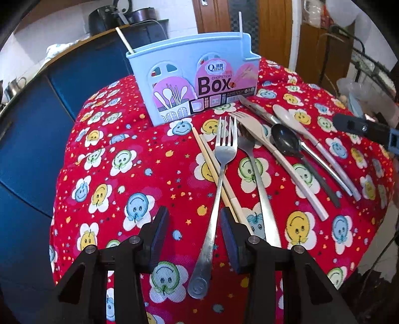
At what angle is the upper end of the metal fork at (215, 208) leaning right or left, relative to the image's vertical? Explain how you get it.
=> Ends: upper (230, 116); lower (194, 298)
Result: 11° right
